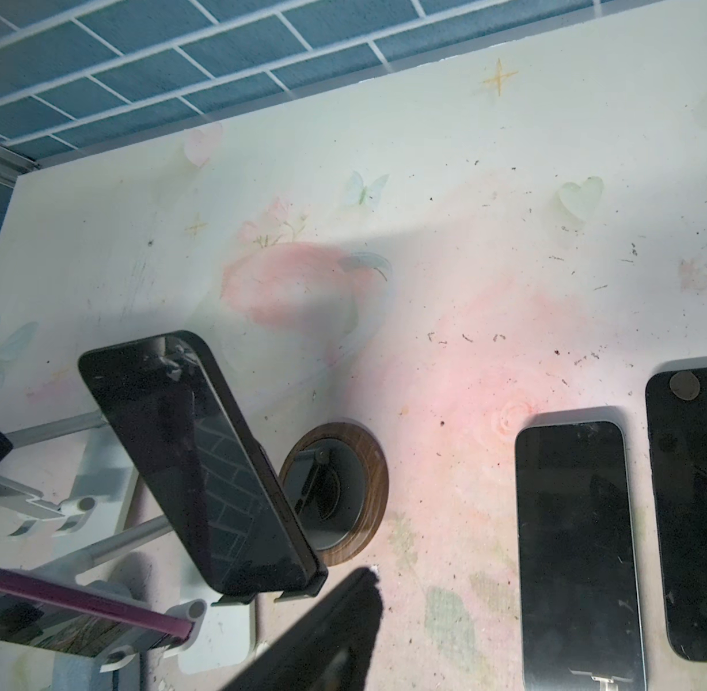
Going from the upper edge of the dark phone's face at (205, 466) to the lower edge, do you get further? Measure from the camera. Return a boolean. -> True
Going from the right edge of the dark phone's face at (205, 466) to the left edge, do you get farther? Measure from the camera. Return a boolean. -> True
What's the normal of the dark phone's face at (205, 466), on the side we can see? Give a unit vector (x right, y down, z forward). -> [-0.54, 0.31, -0.78]
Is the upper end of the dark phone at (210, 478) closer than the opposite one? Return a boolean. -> True
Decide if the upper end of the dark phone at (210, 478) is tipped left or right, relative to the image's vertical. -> Left.
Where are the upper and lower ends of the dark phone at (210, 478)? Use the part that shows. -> (130, 340) and (283, 605)
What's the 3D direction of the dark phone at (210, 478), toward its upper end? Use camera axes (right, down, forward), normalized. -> [-0.34, -0.93, -0.14]
